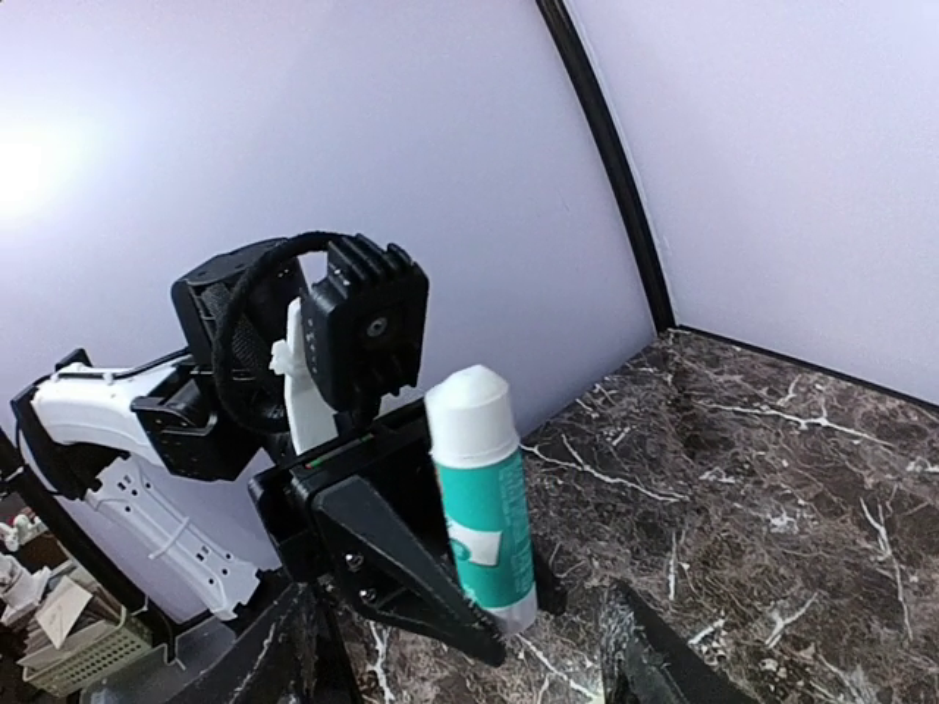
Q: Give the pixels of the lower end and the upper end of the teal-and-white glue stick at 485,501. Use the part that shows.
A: 506,634 and 464,367
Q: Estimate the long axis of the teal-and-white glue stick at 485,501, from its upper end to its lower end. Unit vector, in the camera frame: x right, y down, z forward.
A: [0.15, 0.94, 0.30]
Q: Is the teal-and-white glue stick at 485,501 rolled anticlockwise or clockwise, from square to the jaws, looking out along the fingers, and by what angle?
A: Anticlockwise by 8°
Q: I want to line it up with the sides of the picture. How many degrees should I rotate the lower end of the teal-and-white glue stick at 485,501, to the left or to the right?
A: Turn it to the left by 9°
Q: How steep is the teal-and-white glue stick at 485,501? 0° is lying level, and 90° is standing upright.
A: 73°
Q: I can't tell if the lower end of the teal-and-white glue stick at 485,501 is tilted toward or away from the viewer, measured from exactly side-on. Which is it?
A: Away from the viewer
